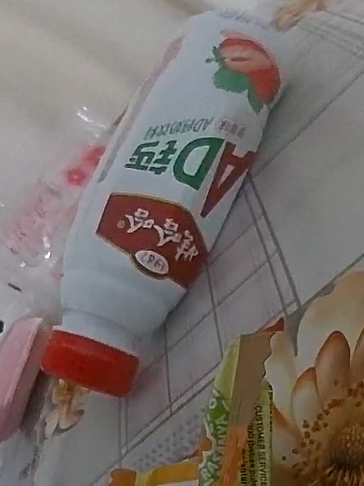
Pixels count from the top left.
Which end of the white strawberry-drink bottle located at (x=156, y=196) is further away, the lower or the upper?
The upper end
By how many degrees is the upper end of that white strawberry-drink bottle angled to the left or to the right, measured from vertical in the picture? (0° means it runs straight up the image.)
To the right by 24 deg
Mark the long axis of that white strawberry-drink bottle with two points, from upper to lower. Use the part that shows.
(x=250, y=17) and (x=81, y=388)
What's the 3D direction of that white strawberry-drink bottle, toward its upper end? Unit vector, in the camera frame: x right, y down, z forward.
(0.35, -0.90, 0.24)
